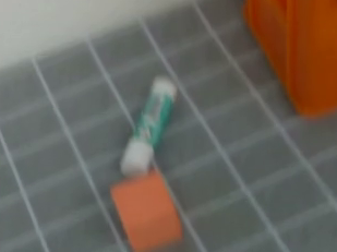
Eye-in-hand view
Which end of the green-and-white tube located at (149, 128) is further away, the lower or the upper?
upper

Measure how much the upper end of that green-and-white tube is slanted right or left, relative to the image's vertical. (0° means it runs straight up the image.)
right by 23 degrees

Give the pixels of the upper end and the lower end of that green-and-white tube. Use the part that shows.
(170, 79) and (128, 177)

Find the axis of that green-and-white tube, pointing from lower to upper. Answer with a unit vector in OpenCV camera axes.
[0.31, -0.75, 0.58]

